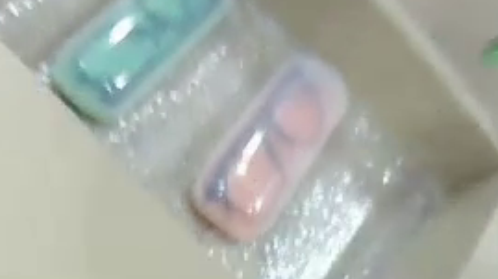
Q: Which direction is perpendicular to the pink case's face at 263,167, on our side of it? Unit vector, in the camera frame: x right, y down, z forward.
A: (0.45, -0.34, -0.82)
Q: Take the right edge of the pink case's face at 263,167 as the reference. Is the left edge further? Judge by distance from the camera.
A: no
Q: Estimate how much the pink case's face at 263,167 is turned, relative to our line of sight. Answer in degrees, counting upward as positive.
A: 20
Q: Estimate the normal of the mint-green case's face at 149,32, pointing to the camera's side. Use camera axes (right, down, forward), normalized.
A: (0.41, -0.37, -0.83)
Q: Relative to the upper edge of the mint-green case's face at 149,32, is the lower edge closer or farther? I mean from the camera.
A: closer
